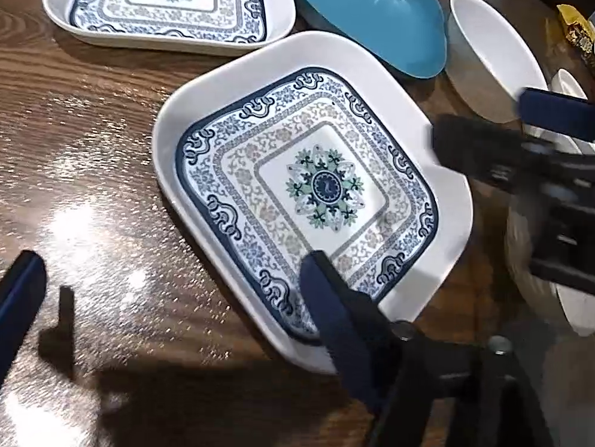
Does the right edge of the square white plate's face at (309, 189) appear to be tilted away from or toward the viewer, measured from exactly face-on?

away from the viewer

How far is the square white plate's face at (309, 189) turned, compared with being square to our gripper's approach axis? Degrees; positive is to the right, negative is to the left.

7

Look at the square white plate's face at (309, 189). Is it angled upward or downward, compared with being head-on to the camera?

upward

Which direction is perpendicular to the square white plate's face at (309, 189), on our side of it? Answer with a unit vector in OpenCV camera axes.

x=0.40, y=-0.25, z=-0.88

